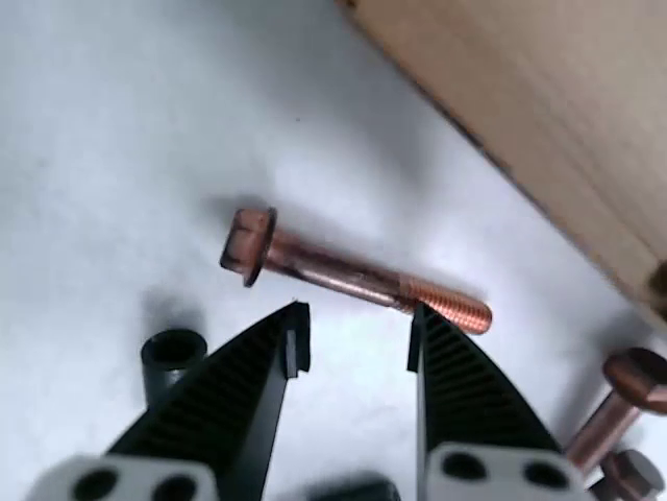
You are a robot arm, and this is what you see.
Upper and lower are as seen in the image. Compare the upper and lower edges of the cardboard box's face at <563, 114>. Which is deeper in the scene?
lower

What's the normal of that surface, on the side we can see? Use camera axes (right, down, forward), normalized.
[0.02, 0.38, -0.93]

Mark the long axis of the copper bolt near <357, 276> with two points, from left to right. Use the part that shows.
<227, 236> and <493, 319>

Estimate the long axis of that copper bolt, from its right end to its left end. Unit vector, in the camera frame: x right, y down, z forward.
[-0.93, -0.30, -0.20]

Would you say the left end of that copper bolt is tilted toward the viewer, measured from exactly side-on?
yes

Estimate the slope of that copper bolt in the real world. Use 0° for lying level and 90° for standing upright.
4°

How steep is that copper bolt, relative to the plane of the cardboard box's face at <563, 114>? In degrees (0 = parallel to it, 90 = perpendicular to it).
3°

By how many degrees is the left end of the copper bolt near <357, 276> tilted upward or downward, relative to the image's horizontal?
17° up

